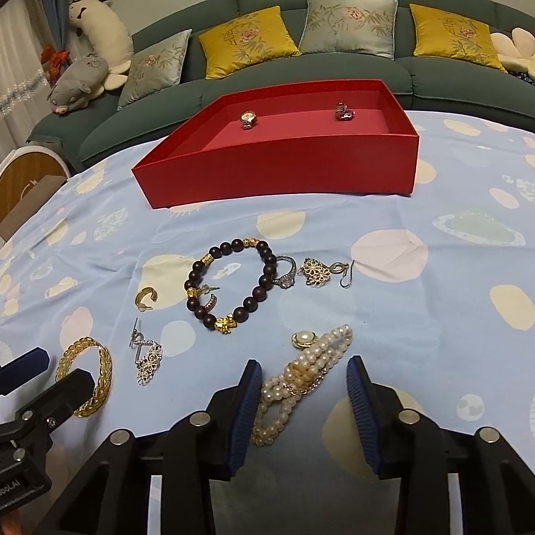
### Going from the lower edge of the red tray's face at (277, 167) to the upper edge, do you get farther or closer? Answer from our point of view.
Closer.

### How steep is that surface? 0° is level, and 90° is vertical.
89°.

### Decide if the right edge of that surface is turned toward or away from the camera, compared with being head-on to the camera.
Toward.

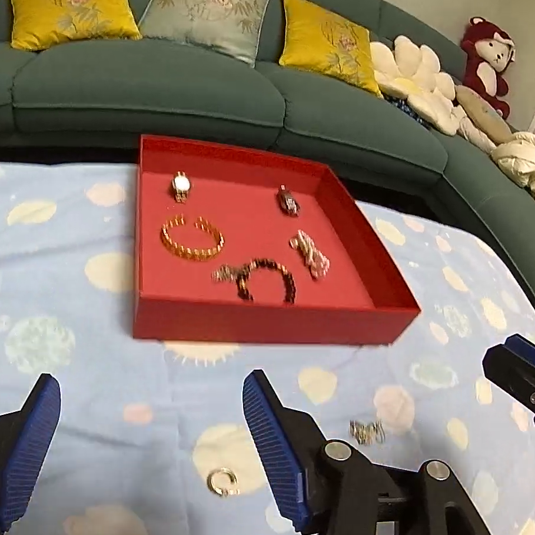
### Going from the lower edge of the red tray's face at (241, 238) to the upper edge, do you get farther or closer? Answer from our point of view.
Farther.

